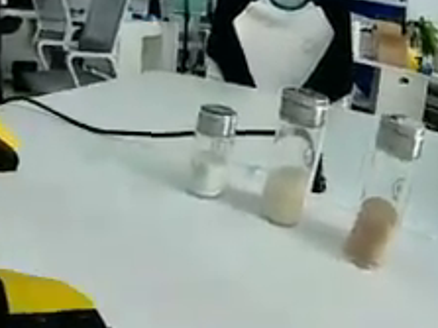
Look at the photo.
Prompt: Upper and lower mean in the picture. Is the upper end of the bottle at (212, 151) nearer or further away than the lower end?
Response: nearer

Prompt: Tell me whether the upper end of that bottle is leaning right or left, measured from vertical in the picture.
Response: right

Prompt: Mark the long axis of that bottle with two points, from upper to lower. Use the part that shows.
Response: (218, 105) and (204, 197)

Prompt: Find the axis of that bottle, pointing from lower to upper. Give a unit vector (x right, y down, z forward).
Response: [0.14, -0.94, -0.31]

